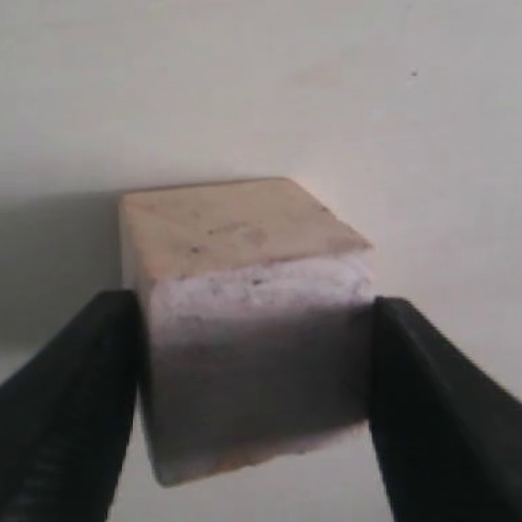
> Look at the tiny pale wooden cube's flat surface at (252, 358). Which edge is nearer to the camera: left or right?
Left
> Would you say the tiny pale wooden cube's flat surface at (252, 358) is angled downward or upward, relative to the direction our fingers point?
Up
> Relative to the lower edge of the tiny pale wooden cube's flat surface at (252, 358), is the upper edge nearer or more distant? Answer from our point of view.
Nearer
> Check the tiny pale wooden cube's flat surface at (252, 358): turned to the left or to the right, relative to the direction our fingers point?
Right
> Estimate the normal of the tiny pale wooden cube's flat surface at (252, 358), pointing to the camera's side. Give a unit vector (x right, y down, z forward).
x=0.27, y=0.33, z=-0.91
